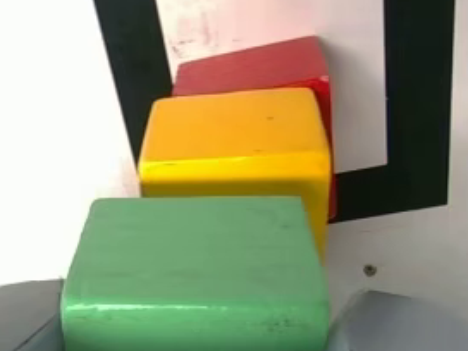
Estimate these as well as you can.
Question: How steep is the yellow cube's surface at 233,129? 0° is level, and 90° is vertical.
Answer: 87°

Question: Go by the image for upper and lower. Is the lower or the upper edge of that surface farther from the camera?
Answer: The upper edge

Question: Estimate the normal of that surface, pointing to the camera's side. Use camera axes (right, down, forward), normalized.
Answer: (-0.04, -0.89, -0.46)

